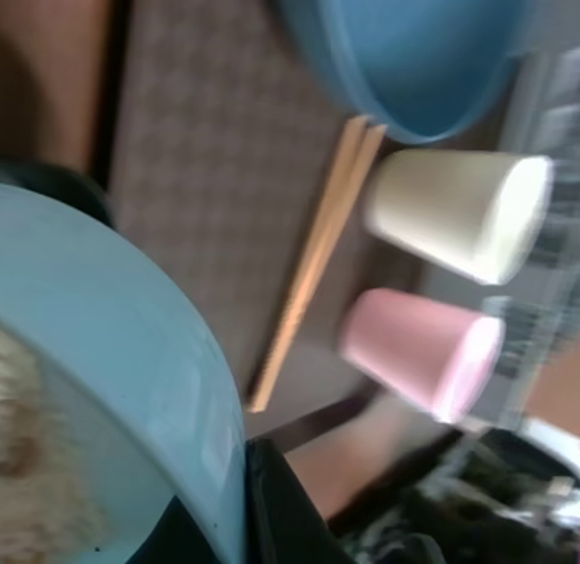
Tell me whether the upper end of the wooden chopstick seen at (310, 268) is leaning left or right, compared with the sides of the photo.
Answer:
right
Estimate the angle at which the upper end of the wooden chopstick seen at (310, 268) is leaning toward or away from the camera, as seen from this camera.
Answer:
away by 4°
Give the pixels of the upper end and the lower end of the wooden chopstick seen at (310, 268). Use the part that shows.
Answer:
(368, 118) and (254, 412)
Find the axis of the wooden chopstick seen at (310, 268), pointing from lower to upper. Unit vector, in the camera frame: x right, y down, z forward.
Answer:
(0.36, -0.93, 0.03)
